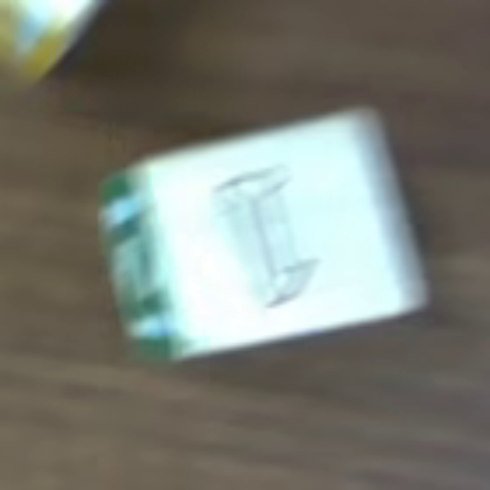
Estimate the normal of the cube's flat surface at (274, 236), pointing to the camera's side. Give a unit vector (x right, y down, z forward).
[0.31, -0.11, -0.95]
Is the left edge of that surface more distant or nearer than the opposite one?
Nearer
